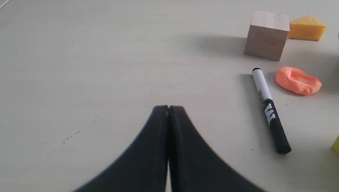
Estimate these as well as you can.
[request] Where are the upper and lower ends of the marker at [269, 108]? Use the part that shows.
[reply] [255, 67] and [285, 153]
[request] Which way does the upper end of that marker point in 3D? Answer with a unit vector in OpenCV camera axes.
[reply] x=0.06, y=-0.70, z=0.71
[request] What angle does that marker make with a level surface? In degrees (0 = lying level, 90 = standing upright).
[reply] 0 deg.
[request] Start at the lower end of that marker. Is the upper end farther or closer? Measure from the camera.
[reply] Farther.
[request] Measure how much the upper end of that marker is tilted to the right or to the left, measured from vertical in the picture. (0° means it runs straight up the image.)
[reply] To the left by 19 deg.
